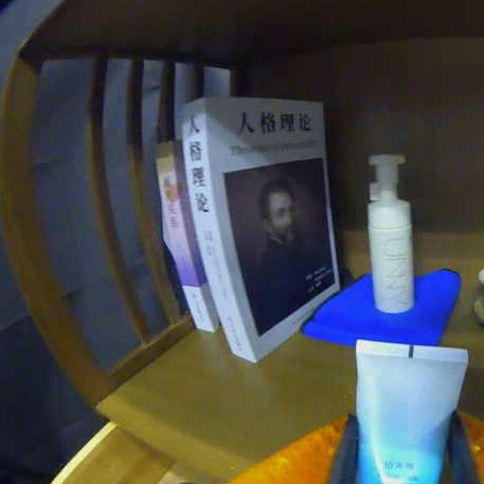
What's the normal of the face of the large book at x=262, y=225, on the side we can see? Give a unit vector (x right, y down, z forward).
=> (0.66, 0.05, -0.75)
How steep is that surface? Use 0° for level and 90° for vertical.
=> 89°
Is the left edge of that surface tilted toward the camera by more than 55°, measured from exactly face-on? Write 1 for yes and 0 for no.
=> 0
